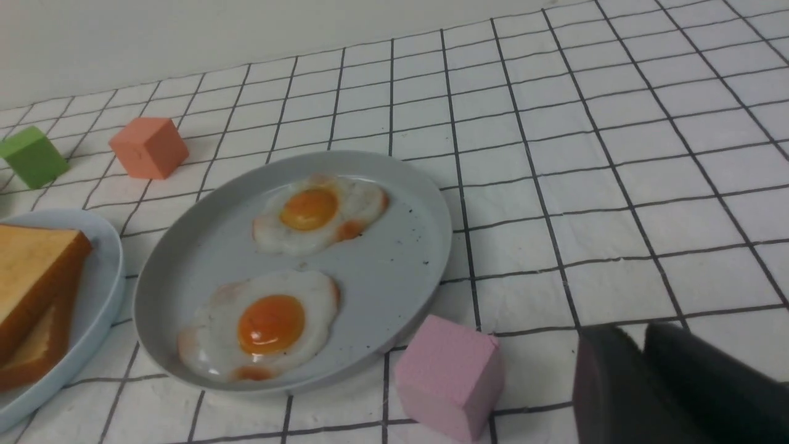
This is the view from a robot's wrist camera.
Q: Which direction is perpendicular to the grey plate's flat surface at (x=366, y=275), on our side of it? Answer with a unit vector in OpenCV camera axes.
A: (-0.15, -0.71, -0.69)
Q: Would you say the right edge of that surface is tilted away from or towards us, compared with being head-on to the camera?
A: towards
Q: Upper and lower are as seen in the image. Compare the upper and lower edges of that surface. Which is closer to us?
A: lower
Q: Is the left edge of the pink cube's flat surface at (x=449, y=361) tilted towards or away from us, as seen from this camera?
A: away
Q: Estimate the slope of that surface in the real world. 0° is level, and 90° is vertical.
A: 2°
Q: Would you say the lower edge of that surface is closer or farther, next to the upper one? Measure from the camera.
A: closer
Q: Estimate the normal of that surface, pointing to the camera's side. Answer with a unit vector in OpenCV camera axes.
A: (-0.25, -0.70, -0.67)
